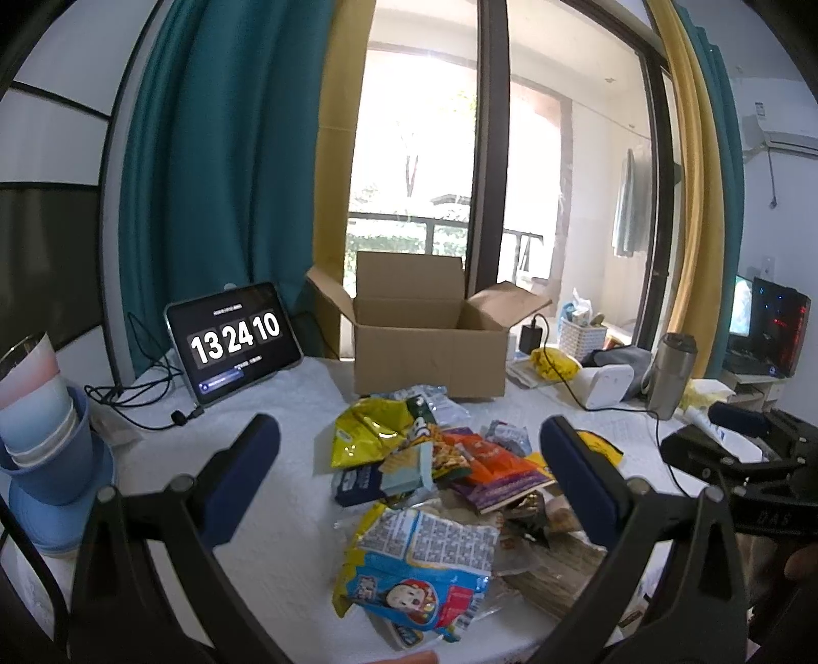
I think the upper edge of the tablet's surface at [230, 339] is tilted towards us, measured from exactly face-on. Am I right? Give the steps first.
Normal (right, down, forward): [0.82, -0.31, -0.48]
Result: no
